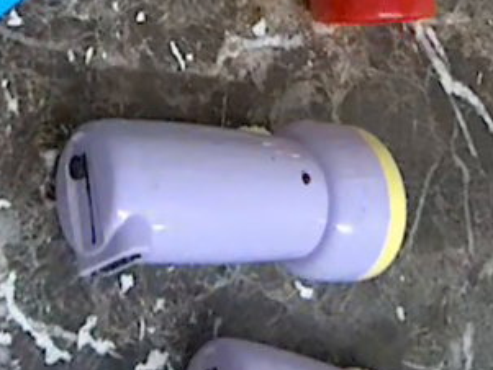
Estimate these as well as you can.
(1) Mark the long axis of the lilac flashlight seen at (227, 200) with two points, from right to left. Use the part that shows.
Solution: (406, 208) and (55, 192)
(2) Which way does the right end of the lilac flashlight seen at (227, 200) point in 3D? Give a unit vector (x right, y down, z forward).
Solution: (0.73, 0.01, 0.68)
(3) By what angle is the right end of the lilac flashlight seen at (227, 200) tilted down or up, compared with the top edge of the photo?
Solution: down by 3 degrees
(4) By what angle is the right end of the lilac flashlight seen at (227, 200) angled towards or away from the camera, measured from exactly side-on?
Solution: away by 43 degrees
